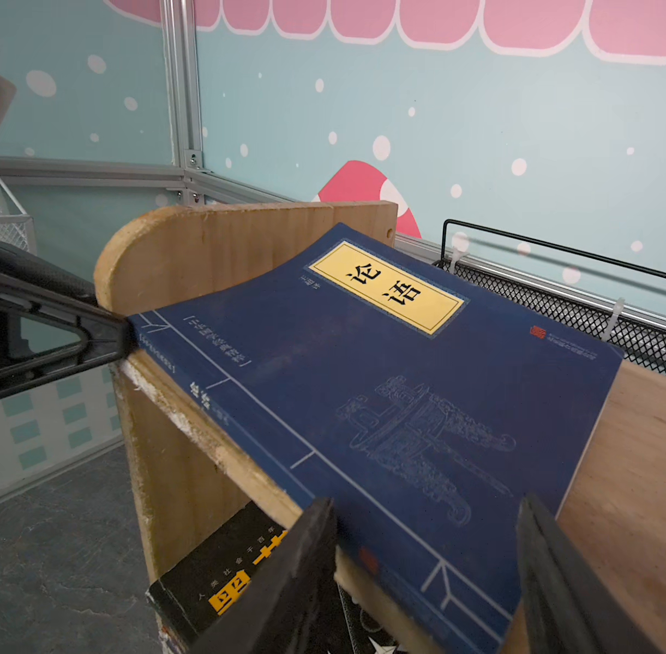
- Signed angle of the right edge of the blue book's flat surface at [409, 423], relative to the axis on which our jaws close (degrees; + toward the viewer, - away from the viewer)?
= -5
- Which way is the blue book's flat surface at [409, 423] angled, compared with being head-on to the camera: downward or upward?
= up
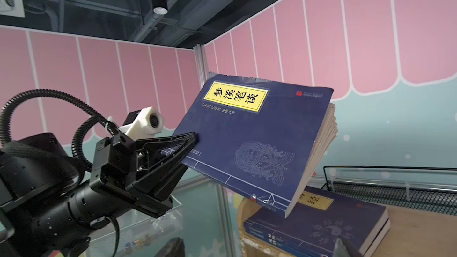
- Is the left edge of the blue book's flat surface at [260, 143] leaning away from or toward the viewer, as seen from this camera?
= away
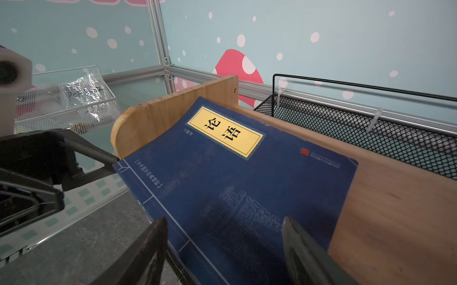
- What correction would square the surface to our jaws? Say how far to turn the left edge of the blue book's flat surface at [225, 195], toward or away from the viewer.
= turn it 8° toward the viewer
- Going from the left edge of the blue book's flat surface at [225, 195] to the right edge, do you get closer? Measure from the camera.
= yes
